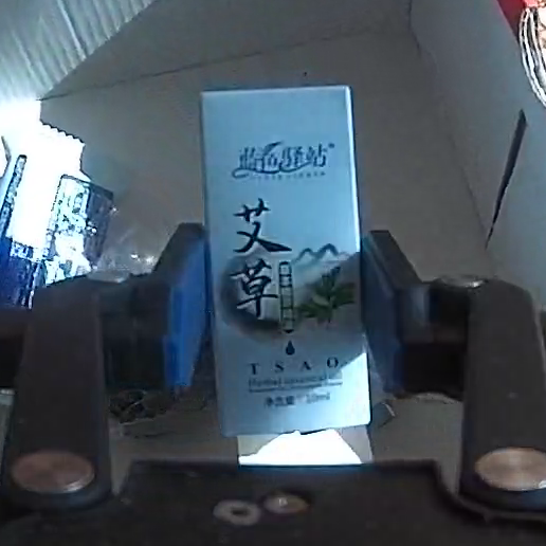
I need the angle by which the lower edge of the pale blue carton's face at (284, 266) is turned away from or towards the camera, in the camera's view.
2° away
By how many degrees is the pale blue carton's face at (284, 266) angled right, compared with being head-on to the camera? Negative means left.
1
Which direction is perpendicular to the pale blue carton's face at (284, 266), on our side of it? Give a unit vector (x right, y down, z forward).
x=0.01, y=0.05, z=-1.00
